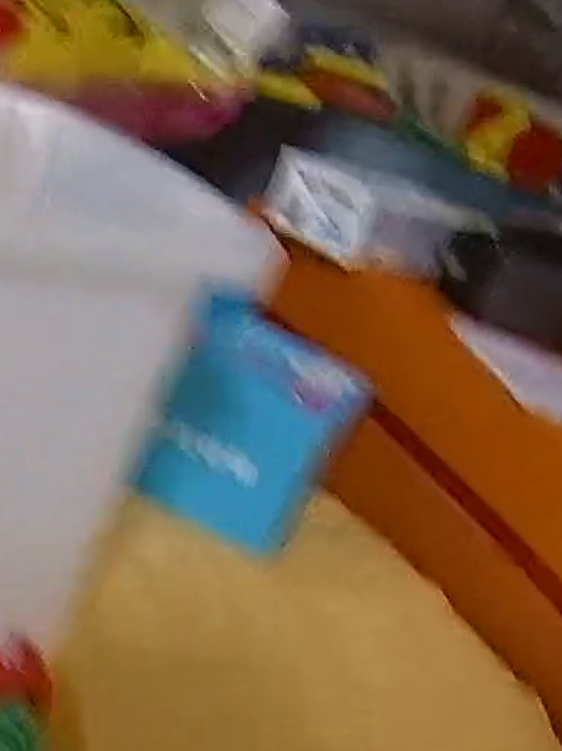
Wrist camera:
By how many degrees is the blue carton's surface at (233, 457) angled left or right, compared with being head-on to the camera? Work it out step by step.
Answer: Normal (right, down, forward): x=-0.20, y=0.14, z=-0.97
Result: 15° left
